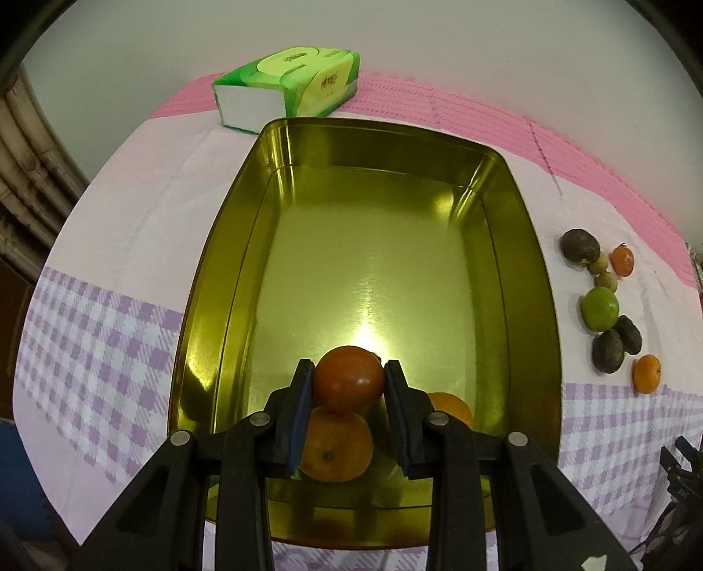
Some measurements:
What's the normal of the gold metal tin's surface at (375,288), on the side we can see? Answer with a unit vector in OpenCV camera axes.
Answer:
(0.07, -0.41, -0.91)
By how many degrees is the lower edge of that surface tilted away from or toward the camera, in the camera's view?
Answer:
Toward by 24 deg.
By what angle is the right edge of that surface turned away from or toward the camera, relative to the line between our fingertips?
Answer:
Away by 3 deg.
